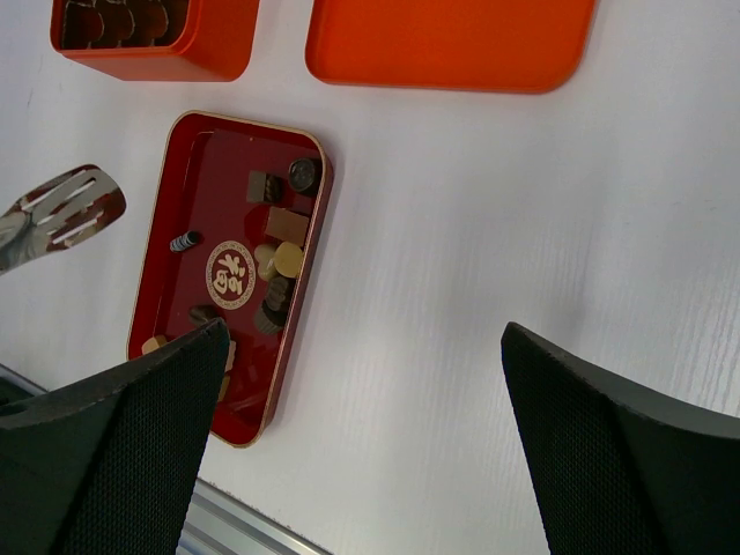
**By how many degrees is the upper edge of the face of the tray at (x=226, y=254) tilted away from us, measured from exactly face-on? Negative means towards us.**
3

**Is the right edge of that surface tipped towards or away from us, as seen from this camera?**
towards us

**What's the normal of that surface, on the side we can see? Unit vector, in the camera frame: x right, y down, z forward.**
(-0.48, 0.00, -0.88)

